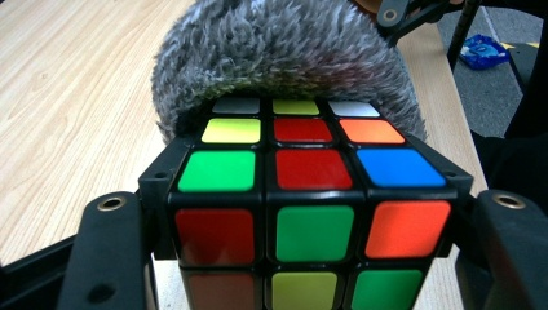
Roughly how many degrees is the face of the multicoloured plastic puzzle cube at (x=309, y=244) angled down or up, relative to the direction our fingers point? down by 10°
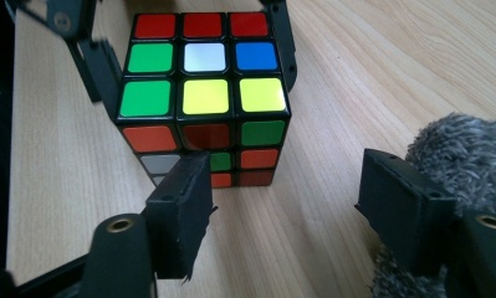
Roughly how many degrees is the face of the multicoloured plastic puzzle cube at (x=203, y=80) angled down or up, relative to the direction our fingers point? up by 42°
